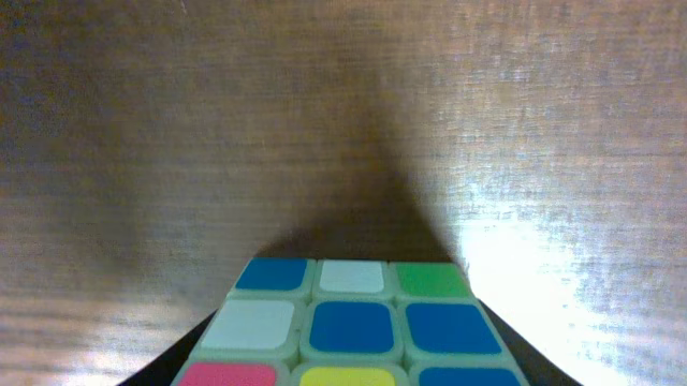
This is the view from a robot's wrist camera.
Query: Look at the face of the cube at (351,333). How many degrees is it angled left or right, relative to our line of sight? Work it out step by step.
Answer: Normal (right, down, forward): [0.00, -0.95, -0.32]
Result: right by 1 deg
